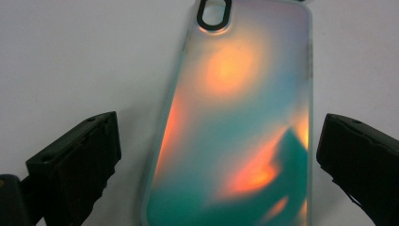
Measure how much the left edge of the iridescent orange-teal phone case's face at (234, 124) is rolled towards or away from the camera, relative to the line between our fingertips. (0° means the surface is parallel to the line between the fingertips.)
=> Towards the camera by 1°.
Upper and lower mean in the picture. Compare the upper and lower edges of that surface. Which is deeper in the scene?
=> The upper edge.
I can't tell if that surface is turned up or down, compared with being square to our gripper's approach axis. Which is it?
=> Up.
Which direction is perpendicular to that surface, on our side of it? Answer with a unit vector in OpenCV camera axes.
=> (0.02, -0.33, -0.94)
